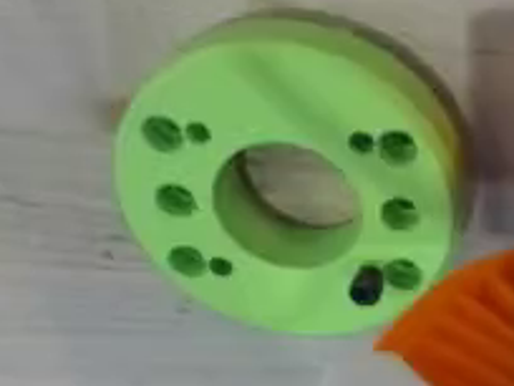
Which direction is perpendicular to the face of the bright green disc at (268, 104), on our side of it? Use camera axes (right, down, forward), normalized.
x=-0.29, y=0.50, z=-0.81
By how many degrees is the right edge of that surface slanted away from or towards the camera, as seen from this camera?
18° towards the camera.
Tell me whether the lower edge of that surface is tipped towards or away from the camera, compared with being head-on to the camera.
Away from the camera.
